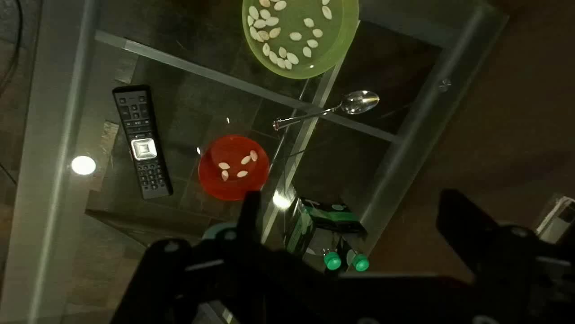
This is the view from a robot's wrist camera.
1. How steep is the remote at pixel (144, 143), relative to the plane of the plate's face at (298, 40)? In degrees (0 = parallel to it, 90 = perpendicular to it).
1 degree
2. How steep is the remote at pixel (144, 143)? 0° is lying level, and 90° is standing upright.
1 degree
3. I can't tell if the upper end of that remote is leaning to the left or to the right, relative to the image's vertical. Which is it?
Left
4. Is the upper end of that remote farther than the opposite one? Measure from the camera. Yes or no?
No
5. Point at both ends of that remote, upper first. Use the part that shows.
(130, 85) and (158, 197)
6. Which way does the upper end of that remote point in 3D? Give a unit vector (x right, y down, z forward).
x=-0.03, y=-0.90, z=-0.44
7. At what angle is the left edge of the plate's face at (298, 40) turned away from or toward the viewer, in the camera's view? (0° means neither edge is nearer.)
14 degrees toward
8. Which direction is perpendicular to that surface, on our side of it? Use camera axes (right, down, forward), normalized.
x=0.21, y=0.42, z=-0.88
